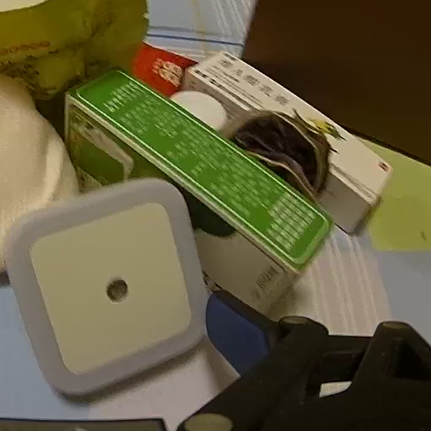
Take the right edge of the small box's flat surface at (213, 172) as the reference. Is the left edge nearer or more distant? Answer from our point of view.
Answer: nearer
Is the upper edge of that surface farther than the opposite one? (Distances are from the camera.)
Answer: yes
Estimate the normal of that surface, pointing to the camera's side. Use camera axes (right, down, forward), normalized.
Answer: [0.25, -0.55, -0.80]
